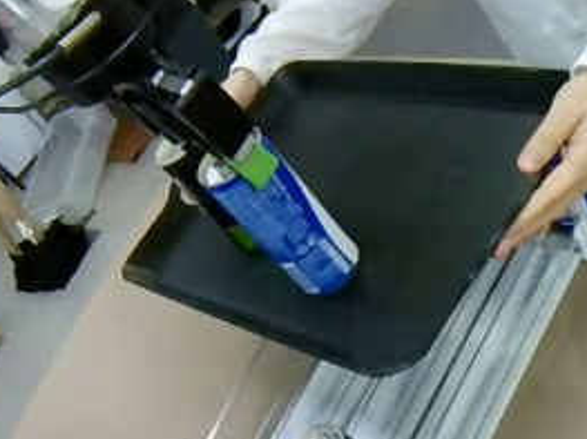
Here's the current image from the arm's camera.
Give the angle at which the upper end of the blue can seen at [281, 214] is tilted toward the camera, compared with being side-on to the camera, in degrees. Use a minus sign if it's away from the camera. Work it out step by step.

Ends: upper [217, 145]; lower [346, 283]
Axis, lower to upper (right, down, forward): [-0.53, -0.56, -0.64]
Result: 39

